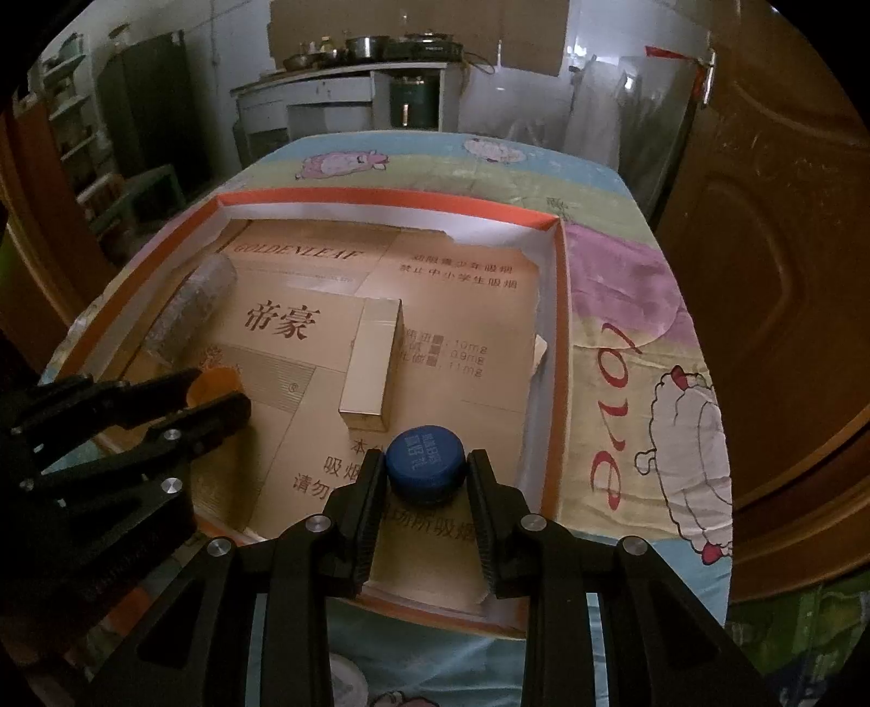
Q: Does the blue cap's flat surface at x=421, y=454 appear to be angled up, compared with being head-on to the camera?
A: yes
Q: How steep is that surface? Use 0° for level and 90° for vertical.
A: 13°
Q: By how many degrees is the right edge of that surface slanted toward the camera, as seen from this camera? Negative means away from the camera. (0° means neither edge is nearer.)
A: 8
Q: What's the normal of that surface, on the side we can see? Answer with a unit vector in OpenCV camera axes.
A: (-0.08, -0.77, -0.63)
